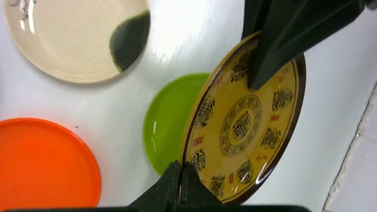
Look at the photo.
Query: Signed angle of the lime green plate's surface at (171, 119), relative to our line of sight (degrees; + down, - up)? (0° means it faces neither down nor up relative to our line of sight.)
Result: 3
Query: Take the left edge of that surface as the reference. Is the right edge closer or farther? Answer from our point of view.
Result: Farther
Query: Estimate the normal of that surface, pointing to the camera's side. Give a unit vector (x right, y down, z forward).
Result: x=0.21, y=-0.01, z=-0.98
